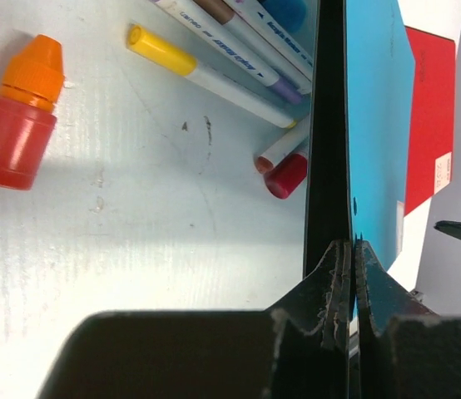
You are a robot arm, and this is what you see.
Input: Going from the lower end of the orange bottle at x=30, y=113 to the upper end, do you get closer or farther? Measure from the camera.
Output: Farther
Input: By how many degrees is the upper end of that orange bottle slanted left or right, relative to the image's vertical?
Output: 11° right
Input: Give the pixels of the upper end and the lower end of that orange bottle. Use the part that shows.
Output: x=45, y=36 and x=15, y=189
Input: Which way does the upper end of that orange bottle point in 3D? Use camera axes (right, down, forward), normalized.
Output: [0.13, -0.99, 0.07]
